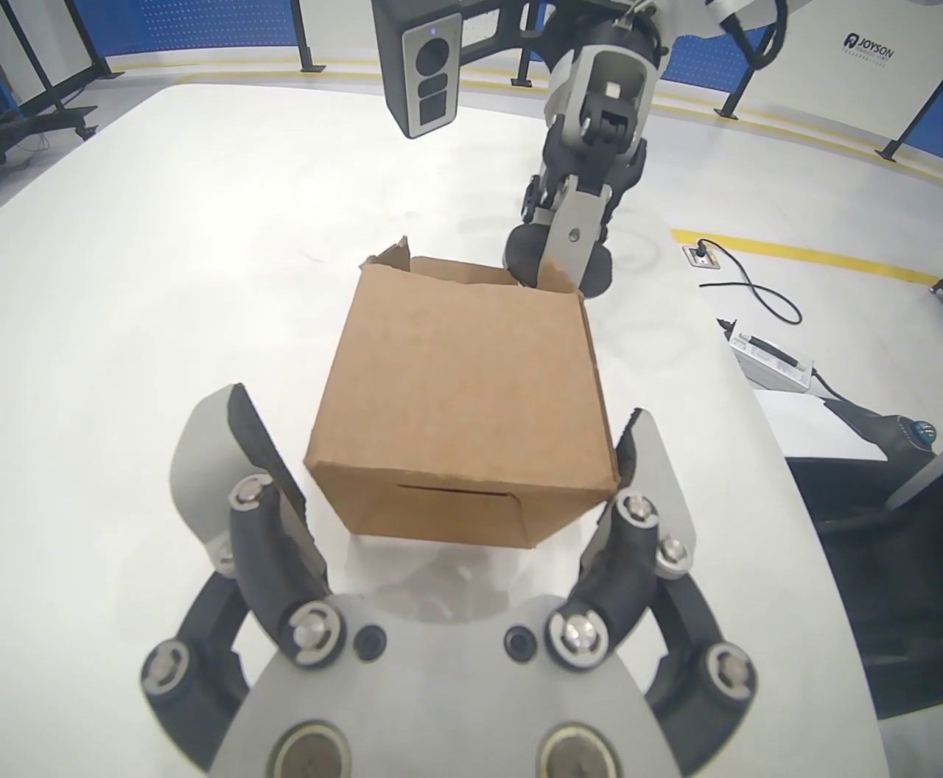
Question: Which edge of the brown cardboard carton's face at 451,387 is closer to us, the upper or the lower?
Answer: lower

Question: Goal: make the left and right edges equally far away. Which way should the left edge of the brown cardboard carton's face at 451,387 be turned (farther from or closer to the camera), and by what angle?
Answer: turn it farther from the camera by 6 degrees

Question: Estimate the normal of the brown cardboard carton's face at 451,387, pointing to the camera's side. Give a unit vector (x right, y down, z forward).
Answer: [0.14, -0.58, -0.80]

